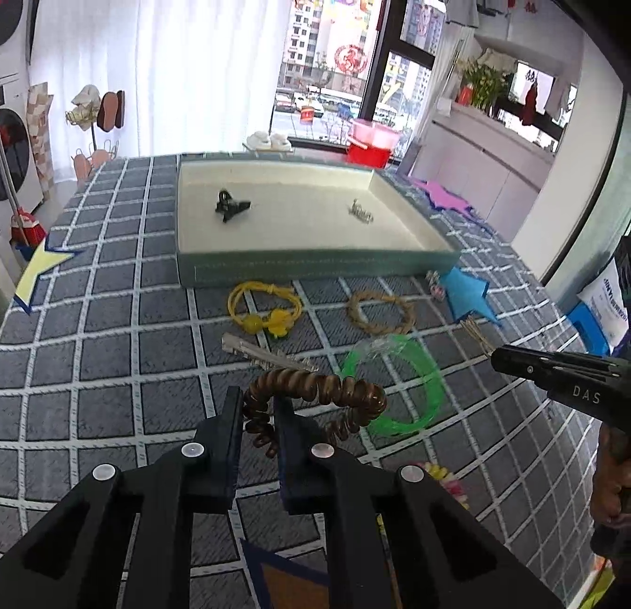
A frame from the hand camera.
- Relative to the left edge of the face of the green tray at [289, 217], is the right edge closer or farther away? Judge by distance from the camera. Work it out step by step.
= Normal (right, down, forward): (0.26, -0.66, -0.70)
Result: farther away
